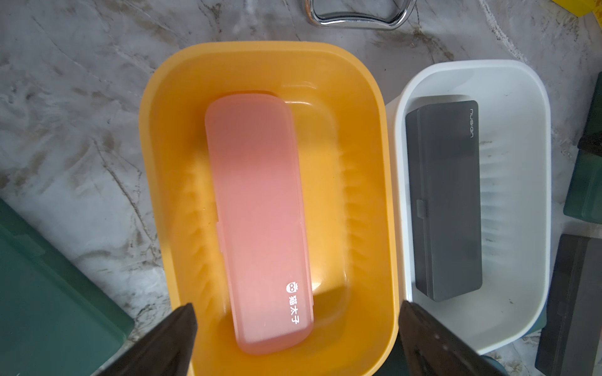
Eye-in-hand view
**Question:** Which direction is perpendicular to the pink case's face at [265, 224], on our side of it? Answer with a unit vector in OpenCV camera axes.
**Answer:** [0.24, 0.04, -0.97]

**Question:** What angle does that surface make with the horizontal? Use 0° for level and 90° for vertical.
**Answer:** 1°.

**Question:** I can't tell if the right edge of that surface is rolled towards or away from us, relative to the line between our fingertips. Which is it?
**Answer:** Away from us.

